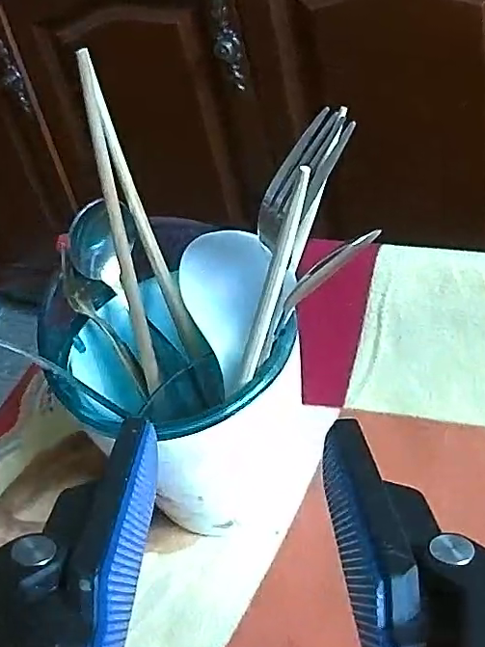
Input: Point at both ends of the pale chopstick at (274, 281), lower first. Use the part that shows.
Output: (239, 394) and (308, 167)
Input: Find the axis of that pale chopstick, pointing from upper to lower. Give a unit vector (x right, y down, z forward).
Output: (-0.21, 0.74, 0.64)
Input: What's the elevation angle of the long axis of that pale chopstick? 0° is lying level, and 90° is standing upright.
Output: 66°
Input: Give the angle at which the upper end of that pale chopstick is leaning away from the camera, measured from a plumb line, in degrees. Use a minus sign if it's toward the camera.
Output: -2
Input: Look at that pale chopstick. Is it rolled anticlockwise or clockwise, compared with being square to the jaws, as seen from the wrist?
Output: clockwise
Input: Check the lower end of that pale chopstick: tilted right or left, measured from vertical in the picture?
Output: left
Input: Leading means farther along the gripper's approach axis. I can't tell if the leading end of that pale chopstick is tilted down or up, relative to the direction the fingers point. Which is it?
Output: down
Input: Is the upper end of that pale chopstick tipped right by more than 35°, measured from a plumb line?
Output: nope
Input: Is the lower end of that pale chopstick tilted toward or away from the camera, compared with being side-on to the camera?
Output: away
